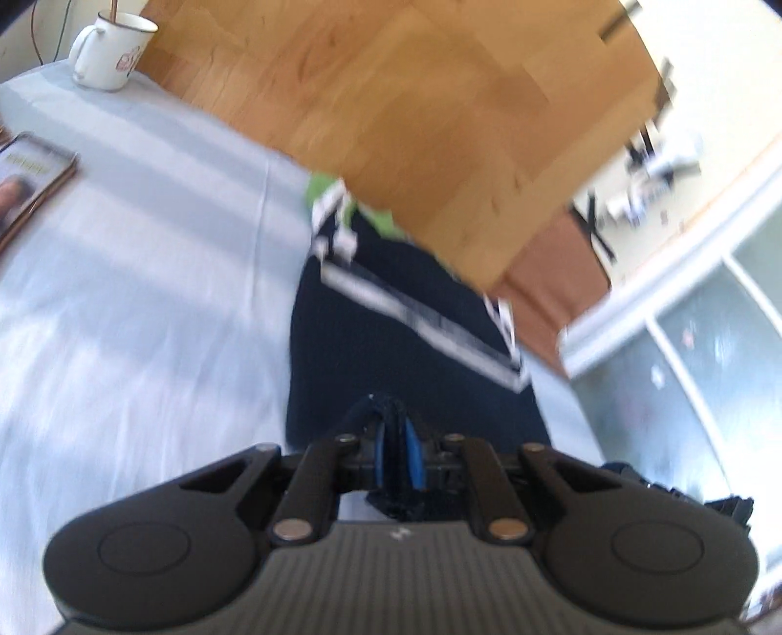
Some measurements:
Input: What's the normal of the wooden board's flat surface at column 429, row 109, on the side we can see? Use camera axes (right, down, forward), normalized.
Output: x=0.14, y=0.69, z=-0.71
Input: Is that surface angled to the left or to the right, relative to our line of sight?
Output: right
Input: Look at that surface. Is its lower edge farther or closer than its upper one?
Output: farther
